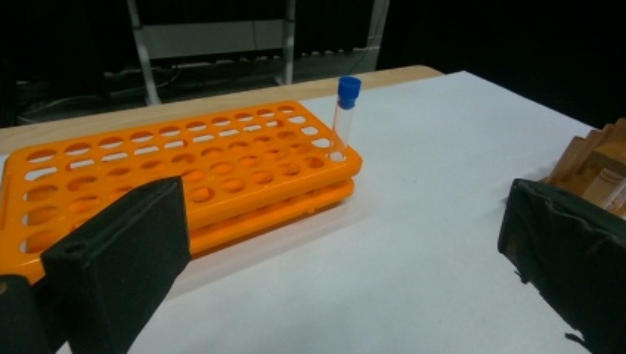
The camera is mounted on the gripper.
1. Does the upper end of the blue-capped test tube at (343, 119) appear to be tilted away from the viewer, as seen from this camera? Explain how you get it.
Ends: upper (350, 76); lower (336, 160)
Axis, lower to upper (right, down, forward): x=0.07, y=-0.69, z=-0.72
Result: nope
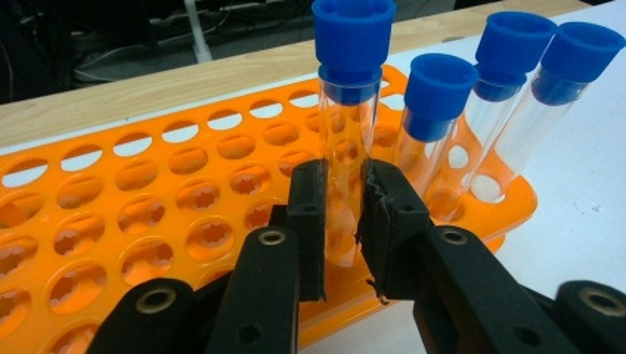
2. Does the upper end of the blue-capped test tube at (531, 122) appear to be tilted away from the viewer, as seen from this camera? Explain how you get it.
Ends: upper (598, 26); lower (479, 198)
Axis, lower to upper (right, down, forward): x=-0.03, y=-0.61, z=-0.79
Result: nope
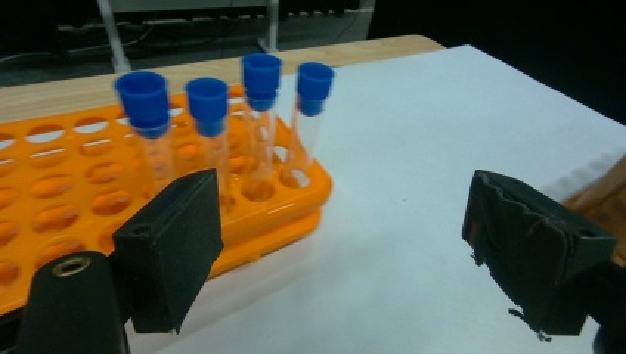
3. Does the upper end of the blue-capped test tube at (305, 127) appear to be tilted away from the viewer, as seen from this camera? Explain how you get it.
Ends: upper (318, 63); lower (293, 187)
Axis, lower to upper (right, down, forward): x=0.17, y=-0.64, z=-0.75
Result: nope
